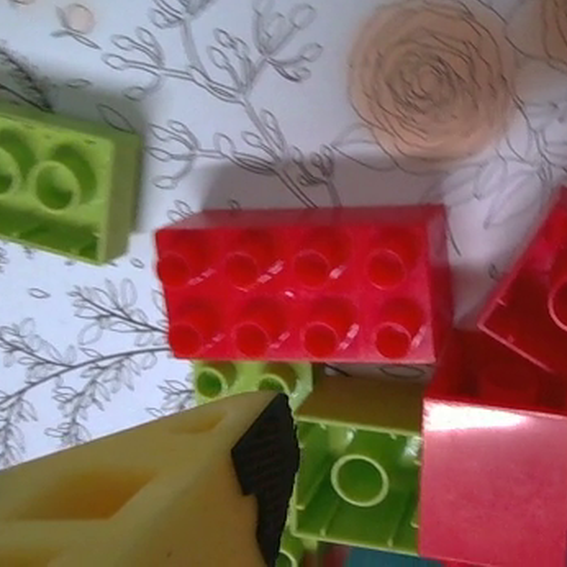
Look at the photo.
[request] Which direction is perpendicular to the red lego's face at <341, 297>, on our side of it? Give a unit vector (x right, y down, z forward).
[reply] (-0.42, 0.32, -0.85)
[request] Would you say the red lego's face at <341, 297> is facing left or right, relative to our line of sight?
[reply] Left.
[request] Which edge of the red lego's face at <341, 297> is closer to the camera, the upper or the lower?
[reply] Upper.
